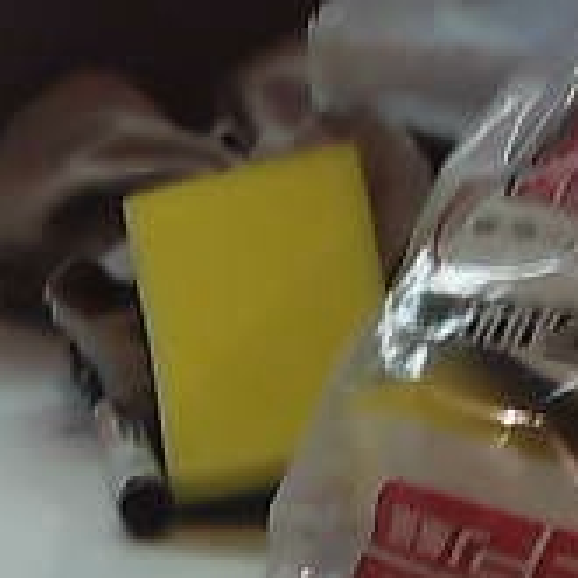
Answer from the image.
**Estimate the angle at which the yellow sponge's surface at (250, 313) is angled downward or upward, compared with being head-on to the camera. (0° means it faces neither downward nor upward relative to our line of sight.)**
Upward by 27°.

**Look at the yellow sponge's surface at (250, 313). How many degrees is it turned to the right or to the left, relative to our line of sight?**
To the left by 5°.

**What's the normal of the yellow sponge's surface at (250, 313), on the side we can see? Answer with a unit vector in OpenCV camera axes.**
(-0.05, -0.47, -0.88)

